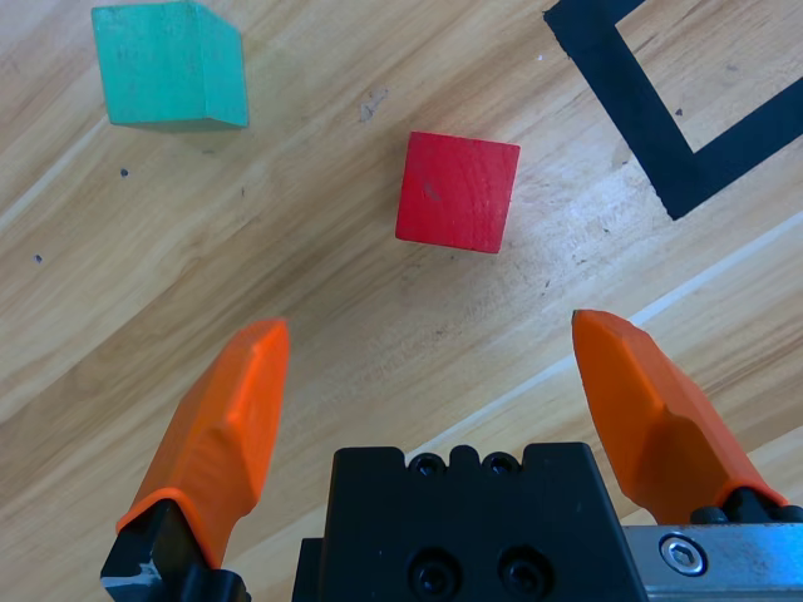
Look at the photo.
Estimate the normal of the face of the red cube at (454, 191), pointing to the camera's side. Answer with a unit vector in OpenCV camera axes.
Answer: [-0.05, 0.23, -0.97]
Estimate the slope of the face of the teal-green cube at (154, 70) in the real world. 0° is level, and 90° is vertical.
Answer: 1 degree.
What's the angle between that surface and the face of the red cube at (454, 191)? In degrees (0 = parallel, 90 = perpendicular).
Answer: 3 degrees.
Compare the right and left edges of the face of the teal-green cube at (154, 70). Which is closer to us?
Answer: Right.
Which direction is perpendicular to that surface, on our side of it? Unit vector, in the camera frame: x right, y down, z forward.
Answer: [-0.10, 0.25, -0.96]
